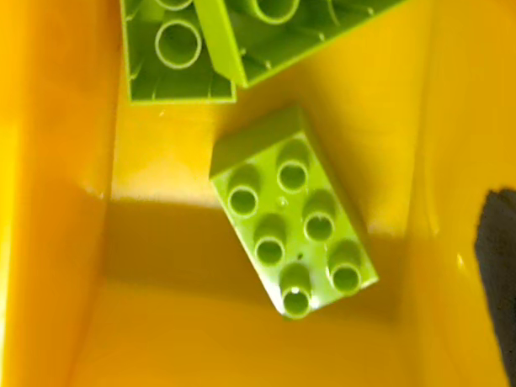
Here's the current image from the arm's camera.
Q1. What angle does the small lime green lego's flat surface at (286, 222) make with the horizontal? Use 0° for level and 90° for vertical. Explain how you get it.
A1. Normal (right, down, forward): x=0.01, y=0.50, z=-0.86
Up: x=-0.03, y=0.52, z=-0.85
Result: 3 degrees

